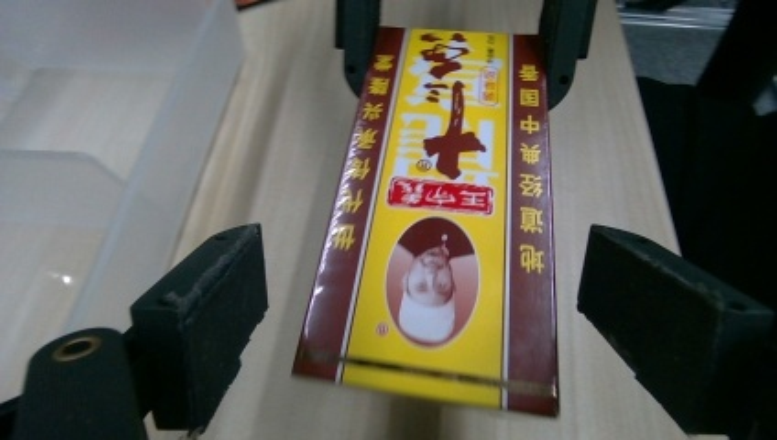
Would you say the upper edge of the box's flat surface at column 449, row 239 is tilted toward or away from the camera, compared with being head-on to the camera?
Away from the camera.

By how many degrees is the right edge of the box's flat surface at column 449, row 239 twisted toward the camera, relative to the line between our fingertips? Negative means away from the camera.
2

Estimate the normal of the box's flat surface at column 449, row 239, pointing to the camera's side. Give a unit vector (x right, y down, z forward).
[-0.04, -0.45, -0.89]

